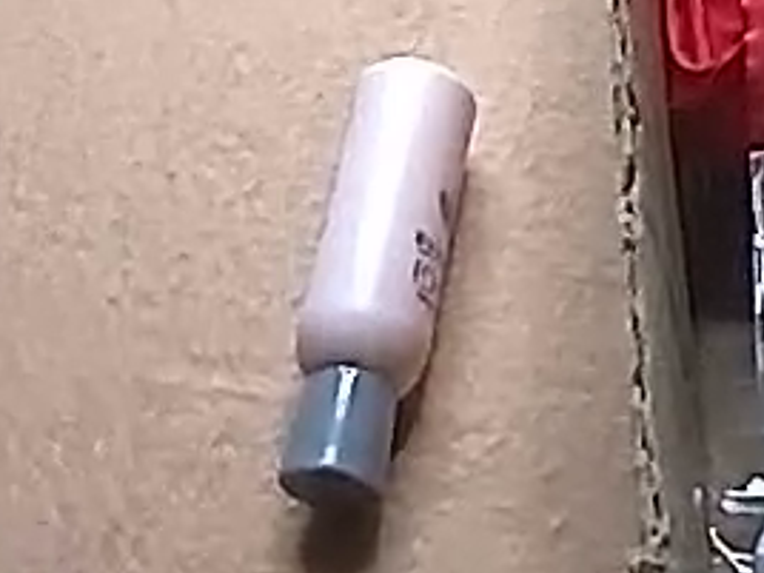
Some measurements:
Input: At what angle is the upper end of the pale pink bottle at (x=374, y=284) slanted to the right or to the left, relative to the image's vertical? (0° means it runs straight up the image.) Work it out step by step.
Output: Ends: upper (x=422, y=58); lower (x=329, y=509)
Result: 12° right
